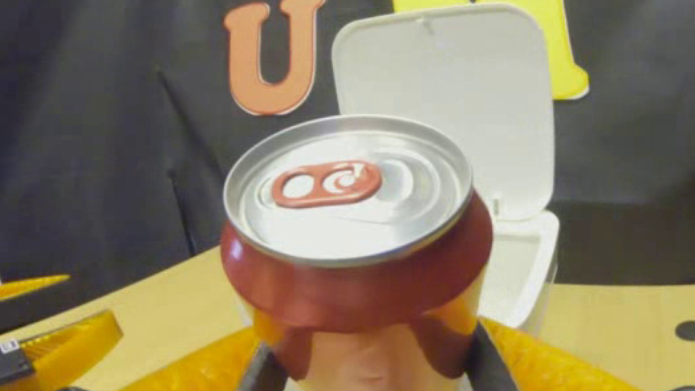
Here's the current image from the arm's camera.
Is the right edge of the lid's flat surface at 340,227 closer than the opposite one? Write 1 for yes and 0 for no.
1
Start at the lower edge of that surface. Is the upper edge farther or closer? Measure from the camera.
farther
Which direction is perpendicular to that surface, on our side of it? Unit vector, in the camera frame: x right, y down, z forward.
x=-0.13, y=-0.62, z=-0.77
